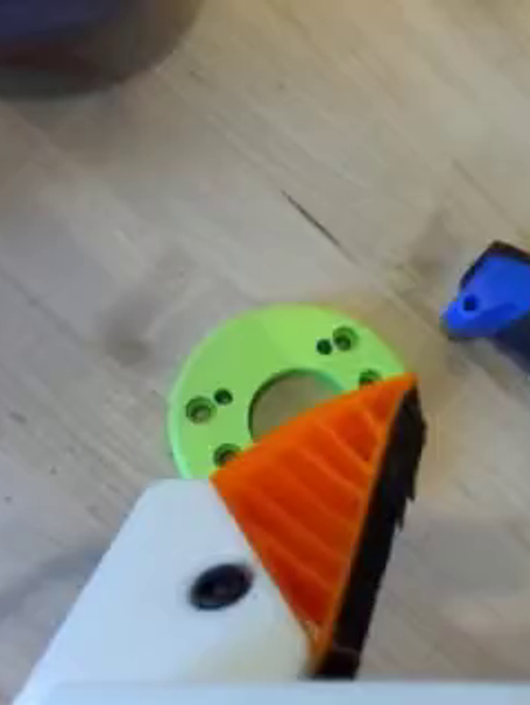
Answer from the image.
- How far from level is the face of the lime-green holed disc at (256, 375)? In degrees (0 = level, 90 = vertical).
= 2°
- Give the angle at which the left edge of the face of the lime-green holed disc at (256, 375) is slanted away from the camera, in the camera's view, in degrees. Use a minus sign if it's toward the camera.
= -3
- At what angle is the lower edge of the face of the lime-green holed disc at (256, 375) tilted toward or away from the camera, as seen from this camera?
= 13° toward
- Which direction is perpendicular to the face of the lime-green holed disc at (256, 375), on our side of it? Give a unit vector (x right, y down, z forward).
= [0.07, -0.25, -0.96]
